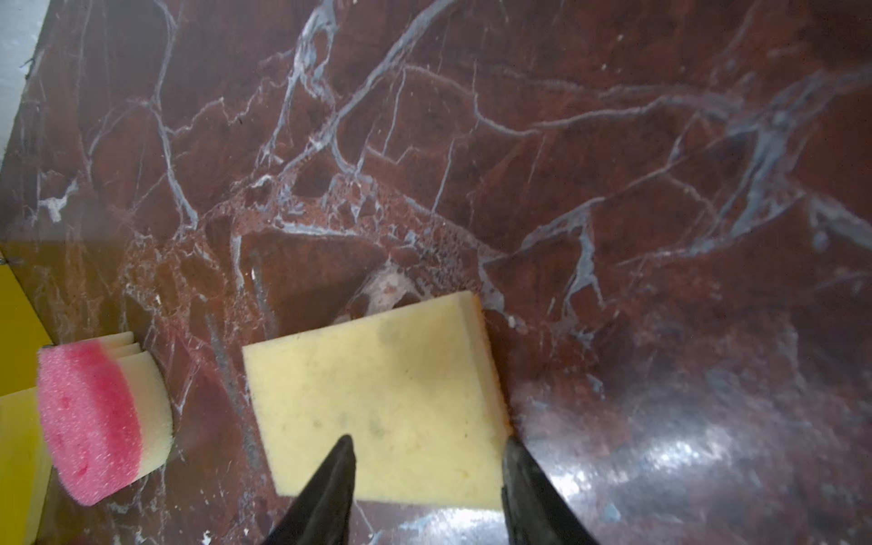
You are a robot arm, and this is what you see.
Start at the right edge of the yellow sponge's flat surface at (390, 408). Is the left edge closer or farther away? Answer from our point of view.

farther away

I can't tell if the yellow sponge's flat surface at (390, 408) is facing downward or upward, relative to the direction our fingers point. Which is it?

up

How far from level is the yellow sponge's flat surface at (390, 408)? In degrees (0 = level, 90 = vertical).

1 degree

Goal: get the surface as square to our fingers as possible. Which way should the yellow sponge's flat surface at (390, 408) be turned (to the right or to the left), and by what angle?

turn it 26 degrees right

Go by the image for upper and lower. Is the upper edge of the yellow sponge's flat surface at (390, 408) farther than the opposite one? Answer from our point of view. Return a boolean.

false

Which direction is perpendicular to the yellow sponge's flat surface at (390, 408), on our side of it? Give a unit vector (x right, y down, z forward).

[-0.37, 0.11, -0.92]

